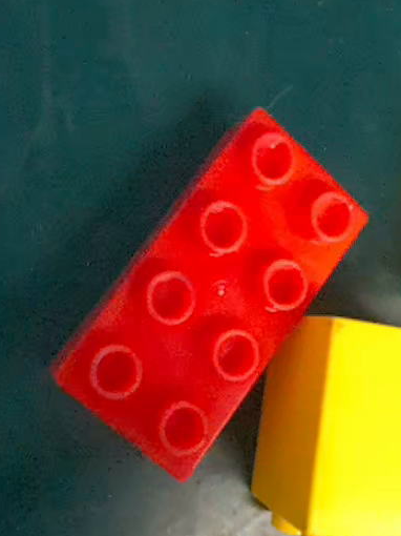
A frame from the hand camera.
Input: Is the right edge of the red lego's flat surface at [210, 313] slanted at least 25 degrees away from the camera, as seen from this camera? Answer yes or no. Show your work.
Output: Normal (right, down, forward): (0.22, -0.06, -0.97)
Result: no
